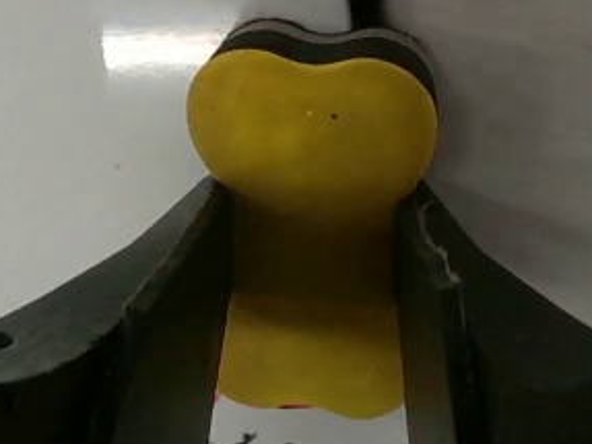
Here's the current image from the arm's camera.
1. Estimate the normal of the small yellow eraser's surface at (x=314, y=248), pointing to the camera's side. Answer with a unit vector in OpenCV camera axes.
x=-0.12, y=0.50, z=-0.86
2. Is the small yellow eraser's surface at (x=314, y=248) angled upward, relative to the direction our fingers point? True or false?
True
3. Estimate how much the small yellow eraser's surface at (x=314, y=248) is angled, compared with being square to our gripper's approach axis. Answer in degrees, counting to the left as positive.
4
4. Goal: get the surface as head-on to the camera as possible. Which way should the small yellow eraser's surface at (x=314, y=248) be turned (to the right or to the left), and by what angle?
Turn it 7 degrees to the right
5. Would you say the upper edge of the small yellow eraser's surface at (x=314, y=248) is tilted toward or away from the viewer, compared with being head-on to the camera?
Toward the viewer
